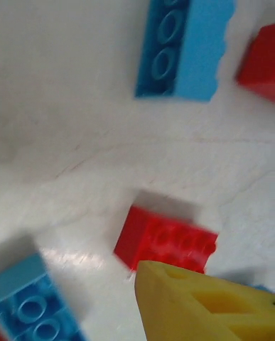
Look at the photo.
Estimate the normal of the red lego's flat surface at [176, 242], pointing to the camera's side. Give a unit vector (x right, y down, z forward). x=0.53, y=0.20, z=-0.83
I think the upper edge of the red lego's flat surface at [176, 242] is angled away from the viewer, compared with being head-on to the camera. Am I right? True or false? false
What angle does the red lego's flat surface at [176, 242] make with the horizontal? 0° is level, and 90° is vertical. 1°
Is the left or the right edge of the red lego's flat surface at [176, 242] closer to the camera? the left edge
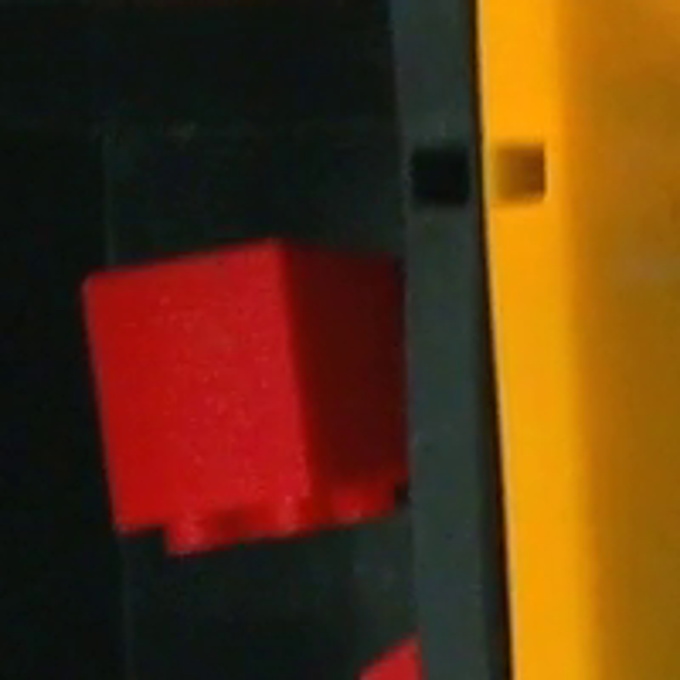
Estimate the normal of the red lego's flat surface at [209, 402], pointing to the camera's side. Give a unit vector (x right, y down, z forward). x=-0.53, y=0.00, z=-0.85
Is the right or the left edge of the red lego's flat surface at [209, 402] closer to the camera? the right edge
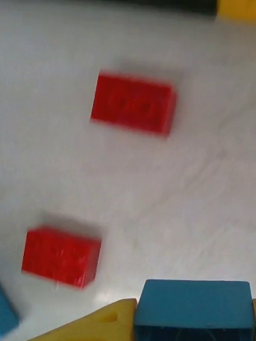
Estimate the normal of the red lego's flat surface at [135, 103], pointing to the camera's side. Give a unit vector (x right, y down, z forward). x=-0.34, y=0.04, z=-0.94
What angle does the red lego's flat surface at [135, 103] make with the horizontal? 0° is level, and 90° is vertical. 2°
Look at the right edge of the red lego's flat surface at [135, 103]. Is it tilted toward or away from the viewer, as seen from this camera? toward the viewer
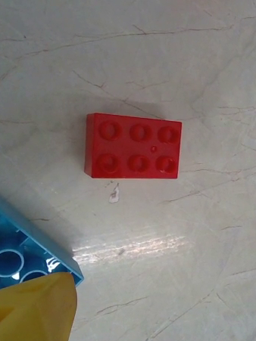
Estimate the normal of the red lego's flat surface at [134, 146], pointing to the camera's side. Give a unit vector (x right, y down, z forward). x=0.31, y=0.13, z=-0.94
